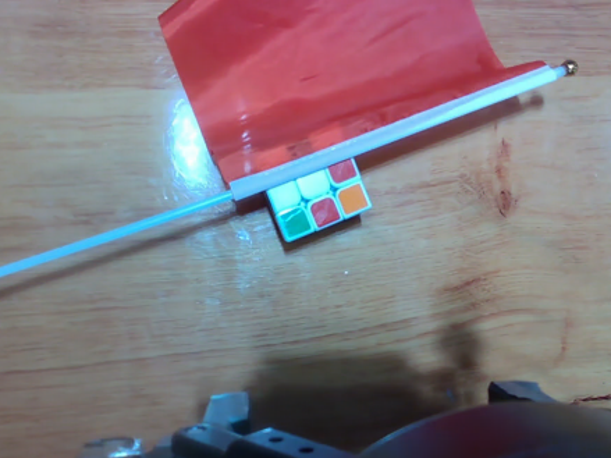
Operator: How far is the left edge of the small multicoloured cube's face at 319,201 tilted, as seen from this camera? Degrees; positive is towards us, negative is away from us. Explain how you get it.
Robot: Normal (right, down, forward): x=0.08, y=0.01, z=-1.00
Result: 6
